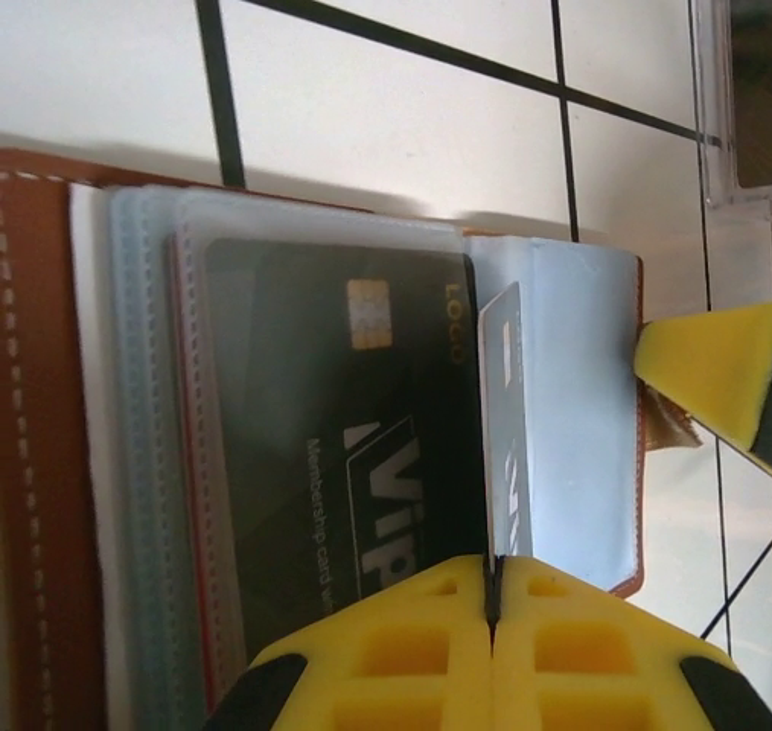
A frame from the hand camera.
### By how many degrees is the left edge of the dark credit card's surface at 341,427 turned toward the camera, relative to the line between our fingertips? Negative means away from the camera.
47

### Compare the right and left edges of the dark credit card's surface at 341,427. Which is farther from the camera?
The right edge.

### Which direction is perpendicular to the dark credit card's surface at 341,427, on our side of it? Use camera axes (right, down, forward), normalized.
x=0.60, y=-0.04, z=-0.80

